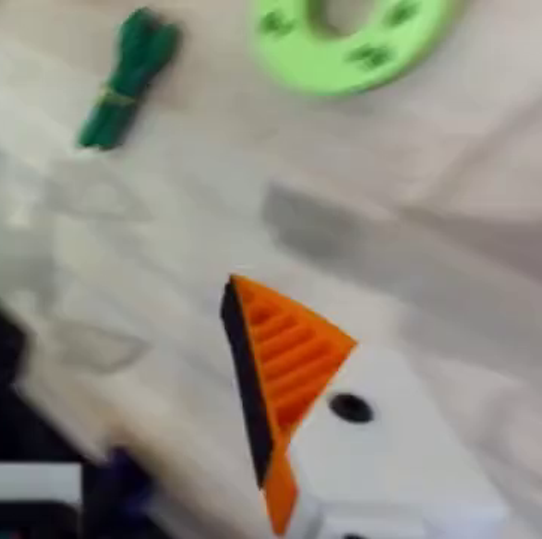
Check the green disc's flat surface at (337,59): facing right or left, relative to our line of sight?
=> Left
